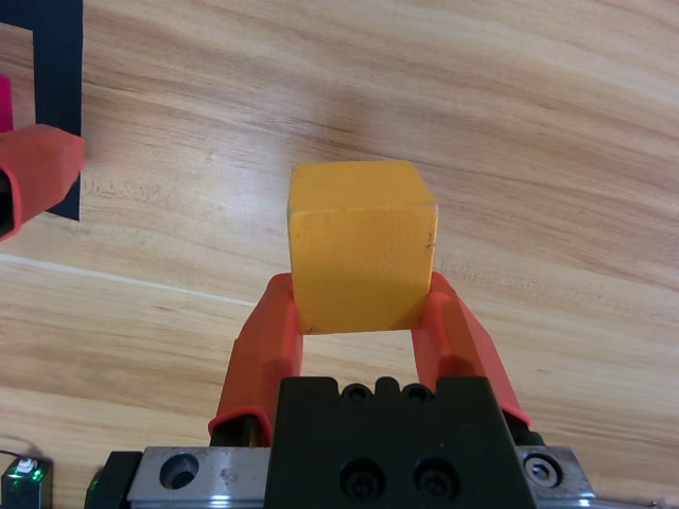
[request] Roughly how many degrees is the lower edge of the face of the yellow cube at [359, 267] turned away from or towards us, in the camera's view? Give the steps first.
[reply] Normal (right, down, forward): x=0.05, y=0.51, z=-0.86
Result: 32° away from us
